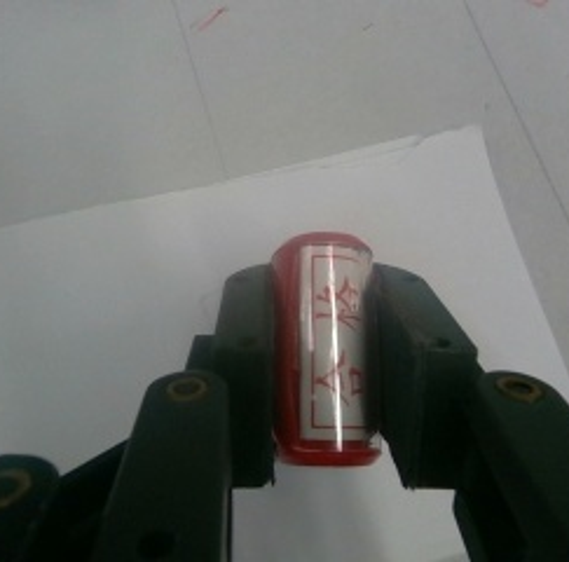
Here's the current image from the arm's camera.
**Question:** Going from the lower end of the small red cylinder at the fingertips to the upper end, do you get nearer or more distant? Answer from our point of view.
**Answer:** More distant.

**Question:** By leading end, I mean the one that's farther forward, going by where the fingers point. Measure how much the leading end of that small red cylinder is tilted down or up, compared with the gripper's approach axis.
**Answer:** Up by 53°.

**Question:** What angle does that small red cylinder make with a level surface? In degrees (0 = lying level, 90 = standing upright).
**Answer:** 4°.

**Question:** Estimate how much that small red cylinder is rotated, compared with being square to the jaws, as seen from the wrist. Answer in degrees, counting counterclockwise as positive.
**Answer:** -1

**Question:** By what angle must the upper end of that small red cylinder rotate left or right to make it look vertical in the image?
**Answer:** 0°.

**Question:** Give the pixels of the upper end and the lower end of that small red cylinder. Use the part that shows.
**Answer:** (321, 232) and (323, 465)

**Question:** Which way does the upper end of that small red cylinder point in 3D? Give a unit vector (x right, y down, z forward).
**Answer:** x=0.02, y=-0.94, z=0.33

